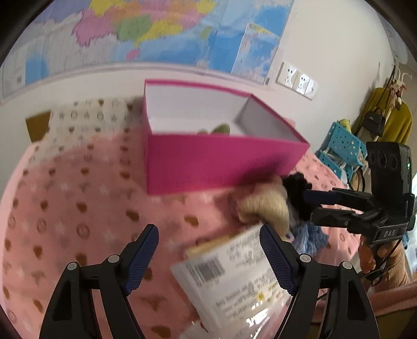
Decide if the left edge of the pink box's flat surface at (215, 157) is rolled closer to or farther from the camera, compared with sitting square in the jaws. closer
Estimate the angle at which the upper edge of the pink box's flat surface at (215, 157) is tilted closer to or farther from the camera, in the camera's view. closer by 45°
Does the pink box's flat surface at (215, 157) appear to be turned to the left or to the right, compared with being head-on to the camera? right
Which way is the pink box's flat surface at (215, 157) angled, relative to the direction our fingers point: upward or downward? down
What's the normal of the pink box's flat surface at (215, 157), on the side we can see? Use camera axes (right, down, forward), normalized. x=0.33, y=0.71, z=-0.63
